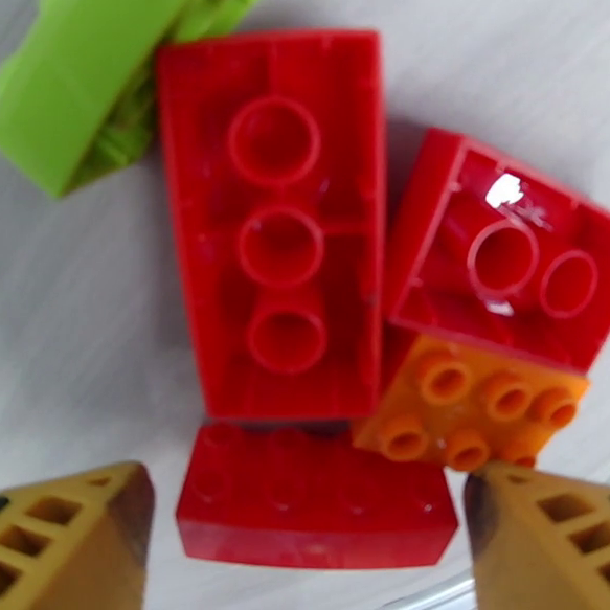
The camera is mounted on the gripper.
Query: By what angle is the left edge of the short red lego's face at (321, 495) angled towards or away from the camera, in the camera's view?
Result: 4 deg towards the camera
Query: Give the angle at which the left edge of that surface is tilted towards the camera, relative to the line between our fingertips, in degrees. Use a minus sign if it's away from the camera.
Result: 1
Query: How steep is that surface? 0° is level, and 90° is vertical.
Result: 75 deg
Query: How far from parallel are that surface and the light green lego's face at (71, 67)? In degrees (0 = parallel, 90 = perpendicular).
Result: 76 deg
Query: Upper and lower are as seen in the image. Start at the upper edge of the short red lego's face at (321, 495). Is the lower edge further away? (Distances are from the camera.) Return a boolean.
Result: False
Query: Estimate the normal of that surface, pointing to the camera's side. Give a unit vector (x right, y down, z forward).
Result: [0.03, -0.75, -0.66]
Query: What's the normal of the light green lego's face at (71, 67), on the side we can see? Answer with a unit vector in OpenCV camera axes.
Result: [0.00, 0.45, -0.89]
